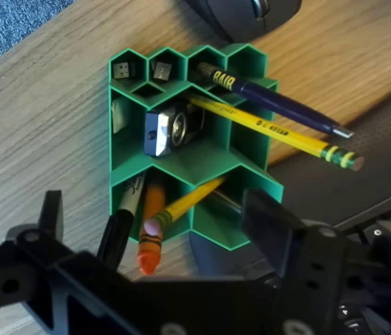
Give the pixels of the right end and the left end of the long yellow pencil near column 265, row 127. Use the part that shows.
column 362, row 166 and column 186, row 94

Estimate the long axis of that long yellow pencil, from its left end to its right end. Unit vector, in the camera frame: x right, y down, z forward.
(0.60, 0.42, -0.68)

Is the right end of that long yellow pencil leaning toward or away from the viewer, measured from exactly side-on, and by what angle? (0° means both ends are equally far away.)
toward the viewer by 40°

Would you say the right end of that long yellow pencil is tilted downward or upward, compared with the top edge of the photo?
downward

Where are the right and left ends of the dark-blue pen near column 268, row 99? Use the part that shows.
column 351, row 136 and column 197, row 67

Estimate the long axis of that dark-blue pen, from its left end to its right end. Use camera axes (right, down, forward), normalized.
(0.59, 0.51, -0.63)

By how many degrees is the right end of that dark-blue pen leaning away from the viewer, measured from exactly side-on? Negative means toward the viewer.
-38

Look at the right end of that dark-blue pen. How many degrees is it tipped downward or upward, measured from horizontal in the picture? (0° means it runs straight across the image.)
downward by 24°

